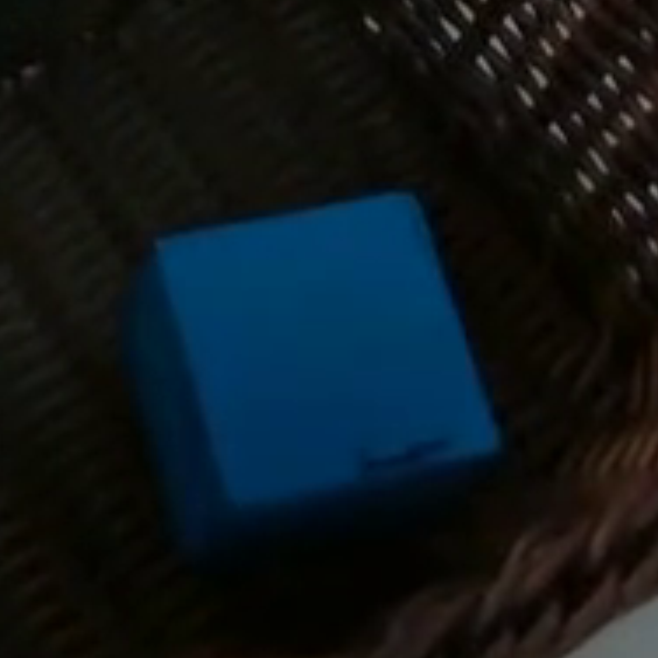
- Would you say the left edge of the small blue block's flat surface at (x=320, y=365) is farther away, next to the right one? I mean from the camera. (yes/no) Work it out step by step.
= Normal (right, down, forward): x=0.23, y=-0.32, z=-0.92
Result: no
